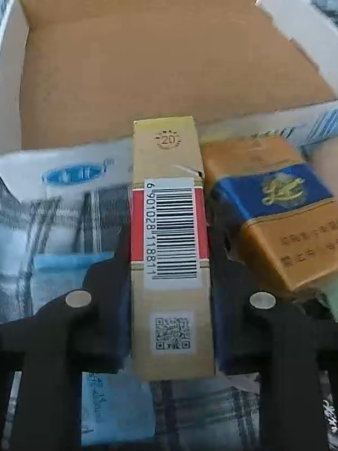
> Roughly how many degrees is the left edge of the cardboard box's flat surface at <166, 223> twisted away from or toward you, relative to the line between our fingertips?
3 deg away
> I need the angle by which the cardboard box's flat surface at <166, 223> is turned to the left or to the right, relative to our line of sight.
3 deg left
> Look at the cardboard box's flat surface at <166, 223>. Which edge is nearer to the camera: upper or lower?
lower
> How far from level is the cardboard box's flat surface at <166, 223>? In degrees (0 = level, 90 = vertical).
6 deg
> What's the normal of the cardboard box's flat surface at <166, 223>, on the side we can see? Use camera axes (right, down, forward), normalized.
[-0.05, -0.38, -0.92]
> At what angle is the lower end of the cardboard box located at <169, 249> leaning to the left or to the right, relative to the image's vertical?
2 deg right
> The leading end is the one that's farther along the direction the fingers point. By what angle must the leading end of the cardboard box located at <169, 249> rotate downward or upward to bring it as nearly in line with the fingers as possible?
turn it 40 deg down
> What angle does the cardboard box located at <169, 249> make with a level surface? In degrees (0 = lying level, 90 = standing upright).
3 deg
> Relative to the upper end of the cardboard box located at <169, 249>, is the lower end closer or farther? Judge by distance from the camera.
closer
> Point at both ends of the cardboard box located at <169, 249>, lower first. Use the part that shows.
<174, 380> and <164, 117>
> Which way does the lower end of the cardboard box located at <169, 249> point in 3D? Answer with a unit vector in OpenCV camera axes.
[0.04, 0.93, -0.37]
